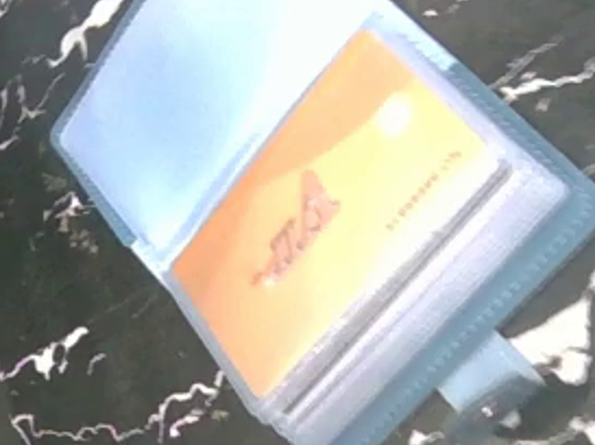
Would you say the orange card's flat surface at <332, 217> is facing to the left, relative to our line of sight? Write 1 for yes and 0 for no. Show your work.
Normal (right, down, forward): [-0.57, -0.24, -0.78]
Result: 1
